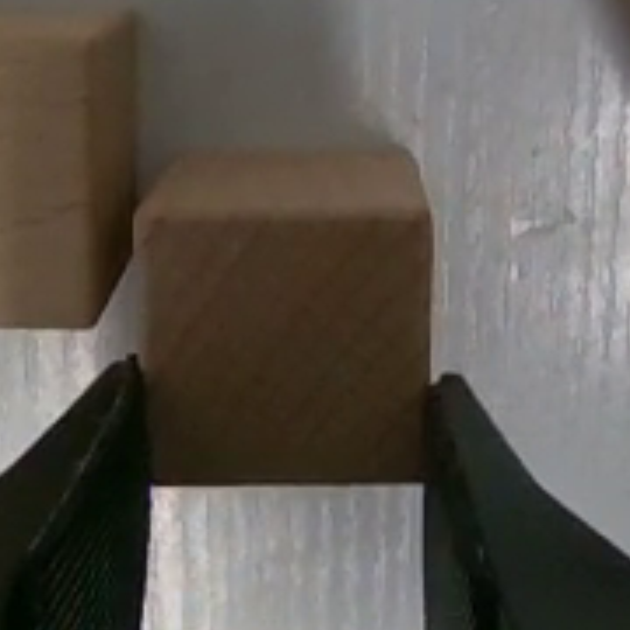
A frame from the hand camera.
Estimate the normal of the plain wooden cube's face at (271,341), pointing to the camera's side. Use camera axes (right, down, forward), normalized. (-0.01, 0.29, -0.96)
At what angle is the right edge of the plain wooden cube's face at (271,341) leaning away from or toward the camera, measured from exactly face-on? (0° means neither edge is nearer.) Toward the camera by 2°.
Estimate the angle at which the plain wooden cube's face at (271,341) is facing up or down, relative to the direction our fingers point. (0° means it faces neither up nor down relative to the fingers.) Up by 37°.
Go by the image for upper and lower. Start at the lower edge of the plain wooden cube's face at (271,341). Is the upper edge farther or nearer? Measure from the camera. Nearer.
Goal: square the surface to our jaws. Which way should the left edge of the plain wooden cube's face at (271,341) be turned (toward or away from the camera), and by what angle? Turn it away from the camera by 1°.
